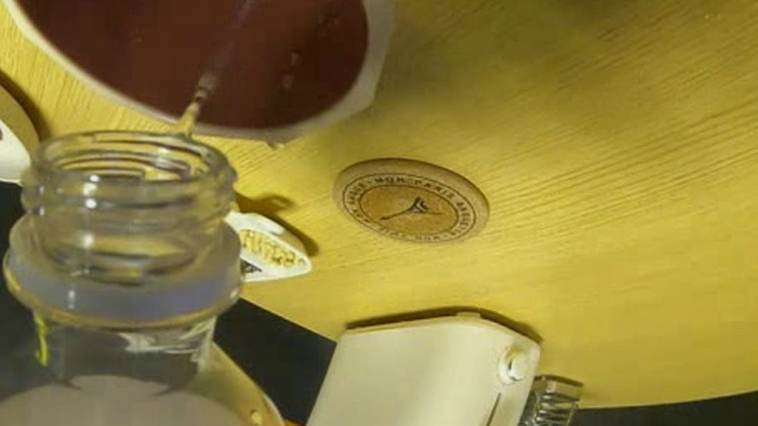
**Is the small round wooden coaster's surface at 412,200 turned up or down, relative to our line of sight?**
down

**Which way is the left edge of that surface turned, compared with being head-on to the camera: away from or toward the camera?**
away

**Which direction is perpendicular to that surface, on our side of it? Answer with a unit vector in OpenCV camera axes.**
(-0.25, 0.83, -0.50)

